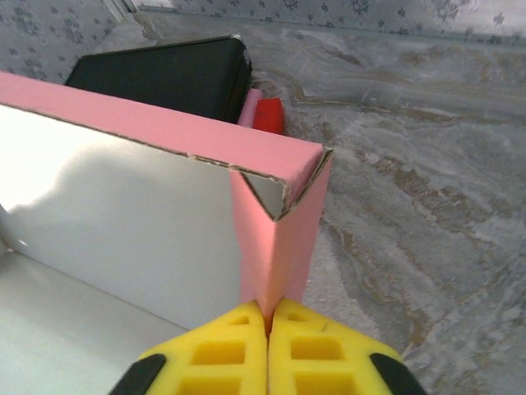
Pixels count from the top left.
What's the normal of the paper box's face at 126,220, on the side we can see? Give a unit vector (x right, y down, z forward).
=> (-0.38, 0.55, -0.74)
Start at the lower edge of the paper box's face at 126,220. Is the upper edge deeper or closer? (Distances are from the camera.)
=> closer
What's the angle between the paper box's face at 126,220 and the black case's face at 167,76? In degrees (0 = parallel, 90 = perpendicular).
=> 60°
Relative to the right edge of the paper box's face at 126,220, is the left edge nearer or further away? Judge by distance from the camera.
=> further away
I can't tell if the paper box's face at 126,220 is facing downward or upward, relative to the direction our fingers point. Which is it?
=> down
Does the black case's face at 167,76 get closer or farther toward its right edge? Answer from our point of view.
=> closer
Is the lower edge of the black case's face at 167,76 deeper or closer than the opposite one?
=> closer
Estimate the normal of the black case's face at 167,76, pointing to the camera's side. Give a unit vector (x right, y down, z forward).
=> (-0.28, -0.45, -0.85)
